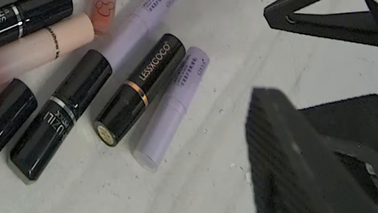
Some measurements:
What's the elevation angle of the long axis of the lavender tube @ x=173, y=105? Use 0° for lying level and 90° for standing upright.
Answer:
0 deg
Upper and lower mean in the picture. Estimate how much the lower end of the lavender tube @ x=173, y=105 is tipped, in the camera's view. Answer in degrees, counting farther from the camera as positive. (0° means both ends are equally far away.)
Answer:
-26
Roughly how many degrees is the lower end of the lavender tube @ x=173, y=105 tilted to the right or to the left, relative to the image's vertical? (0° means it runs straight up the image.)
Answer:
26 deg left
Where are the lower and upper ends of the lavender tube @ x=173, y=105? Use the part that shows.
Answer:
x=143, y=166 and x=201, y=49
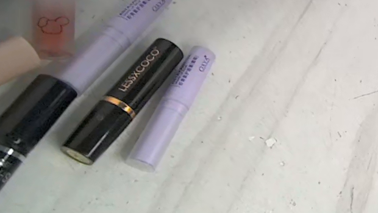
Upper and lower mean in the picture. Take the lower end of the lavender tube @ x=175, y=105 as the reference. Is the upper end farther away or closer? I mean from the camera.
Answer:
farther away
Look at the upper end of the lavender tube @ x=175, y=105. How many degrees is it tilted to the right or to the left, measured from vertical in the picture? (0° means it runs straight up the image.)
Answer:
30 deg right
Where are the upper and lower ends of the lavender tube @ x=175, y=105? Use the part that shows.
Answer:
x=207, y=49 and x=138, y=168
